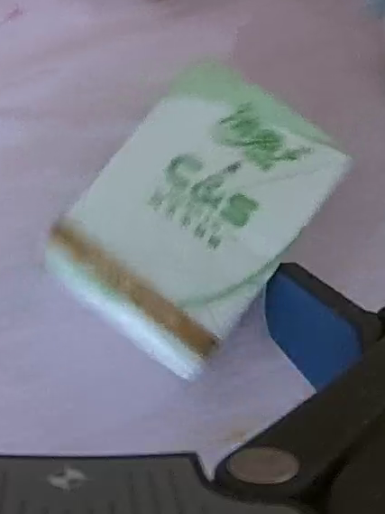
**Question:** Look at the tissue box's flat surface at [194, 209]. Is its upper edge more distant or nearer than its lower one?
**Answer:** More distant

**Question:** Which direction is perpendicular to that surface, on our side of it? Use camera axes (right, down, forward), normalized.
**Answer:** x=0.03, y=-0.20, z=-0.98

